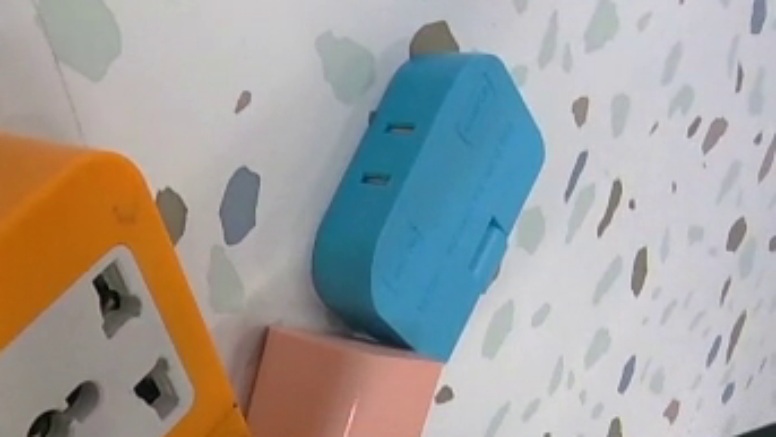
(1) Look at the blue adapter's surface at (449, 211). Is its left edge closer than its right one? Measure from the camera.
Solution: Yes
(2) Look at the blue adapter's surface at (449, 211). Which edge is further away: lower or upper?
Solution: The lower edge
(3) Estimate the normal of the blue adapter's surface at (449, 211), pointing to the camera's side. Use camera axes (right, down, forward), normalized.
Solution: (0.83, 0.15, -0.54)
